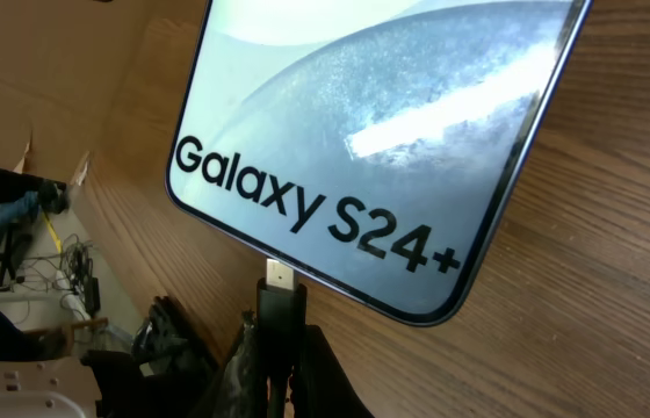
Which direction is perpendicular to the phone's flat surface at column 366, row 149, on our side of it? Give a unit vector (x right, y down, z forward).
x=-0.37, y=-0.01, z=-0.93
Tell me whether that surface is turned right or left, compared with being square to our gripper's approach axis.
Left.
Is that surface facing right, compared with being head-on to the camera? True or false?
False.
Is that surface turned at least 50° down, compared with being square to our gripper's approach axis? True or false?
False.
